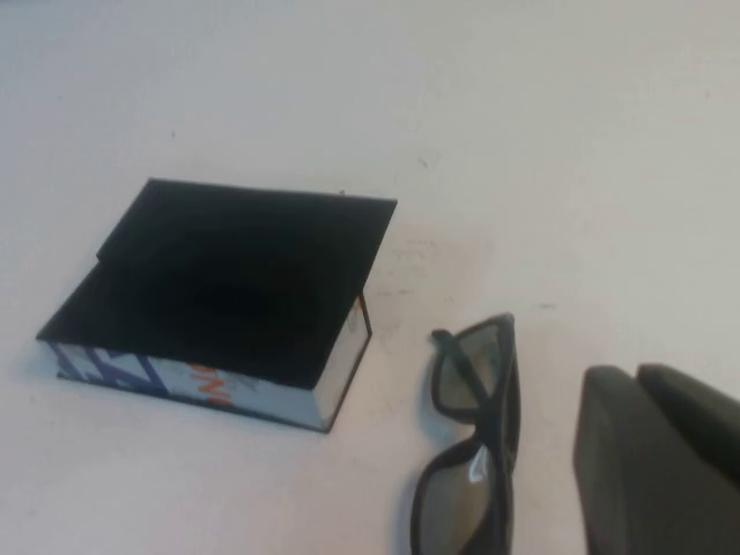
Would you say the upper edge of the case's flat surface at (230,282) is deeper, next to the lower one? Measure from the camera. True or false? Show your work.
Normal (right, down, forward): (-0.16, -0.67, -0.73)
Result: True

